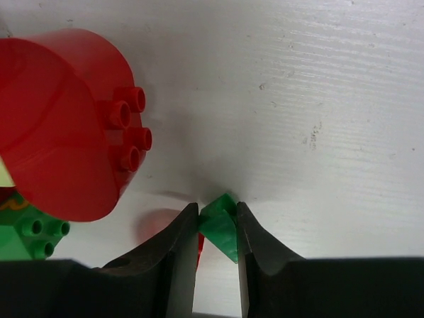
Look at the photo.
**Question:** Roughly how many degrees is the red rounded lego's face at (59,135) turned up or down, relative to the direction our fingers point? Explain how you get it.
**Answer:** Normal (right, down, forward): [-0.11, 0.48, -0.87]
Fingers: [0.03, -0.74, 0.68]
Result: 19° up

